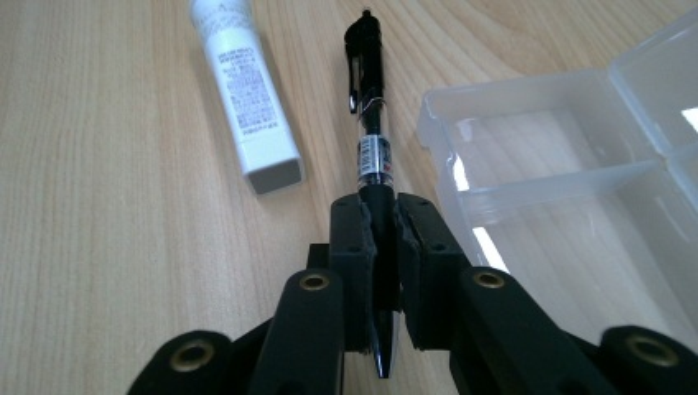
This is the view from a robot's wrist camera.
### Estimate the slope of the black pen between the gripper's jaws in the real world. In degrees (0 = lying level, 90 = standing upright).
0 degrees

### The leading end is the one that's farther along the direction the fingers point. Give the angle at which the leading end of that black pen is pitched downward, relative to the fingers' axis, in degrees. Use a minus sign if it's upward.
-46

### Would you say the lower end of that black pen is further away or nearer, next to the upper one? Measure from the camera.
nearer

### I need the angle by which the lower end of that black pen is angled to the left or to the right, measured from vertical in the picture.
to the right by 6 degrees

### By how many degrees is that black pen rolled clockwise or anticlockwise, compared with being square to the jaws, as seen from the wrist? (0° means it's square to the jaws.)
anticlockwise by 4 degrees

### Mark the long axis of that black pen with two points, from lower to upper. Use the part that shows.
(396, 377) and (360, 11)

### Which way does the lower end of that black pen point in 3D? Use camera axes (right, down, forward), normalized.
[0.05, 0.90, -0.43]

